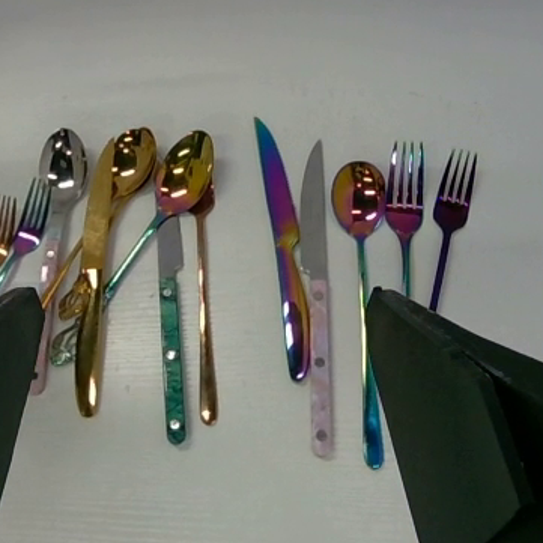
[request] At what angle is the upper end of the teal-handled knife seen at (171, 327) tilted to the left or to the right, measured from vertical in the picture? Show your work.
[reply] Ends: upper (167, 217); lower (175, 444)
Result: Left by 2 degrees
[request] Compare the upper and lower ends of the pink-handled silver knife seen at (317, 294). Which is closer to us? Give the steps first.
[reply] Ends: upper (309, 141); lower (324, 456)
Axis, lower to upper (right, down, forward): x=0.00, y=-0.92, z=0.39
Result: Lower
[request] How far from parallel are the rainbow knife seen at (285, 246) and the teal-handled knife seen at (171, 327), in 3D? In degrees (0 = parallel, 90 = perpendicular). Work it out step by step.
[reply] Ends: upper (266, 116); lower (304, 380)
Axis, lower to upper (right, down, forward): x=-0.11, y=-0.91, z=0.39
Other ends: upper (167, 217); lower (175, 444)
Other axis, lower to upper: x=-0.11, y=-0.90, z=0.41
Result: 1 degree
